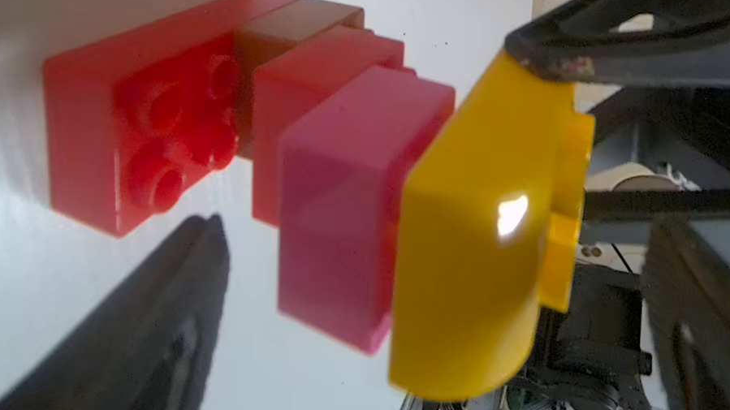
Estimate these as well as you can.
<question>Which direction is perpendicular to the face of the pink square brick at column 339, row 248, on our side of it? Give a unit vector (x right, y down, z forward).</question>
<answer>x=-0.47, y=0.46, z=-0.75</answer>
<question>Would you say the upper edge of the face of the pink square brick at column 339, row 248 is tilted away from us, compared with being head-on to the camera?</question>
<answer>no</answer>
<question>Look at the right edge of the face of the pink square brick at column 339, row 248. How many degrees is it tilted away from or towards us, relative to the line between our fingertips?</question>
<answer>towards us by 21°</answer>
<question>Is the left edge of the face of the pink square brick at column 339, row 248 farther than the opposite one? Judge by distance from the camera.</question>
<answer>yes</answer>
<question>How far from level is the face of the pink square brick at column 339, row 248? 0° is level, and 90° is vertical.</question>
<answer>89°</answer>
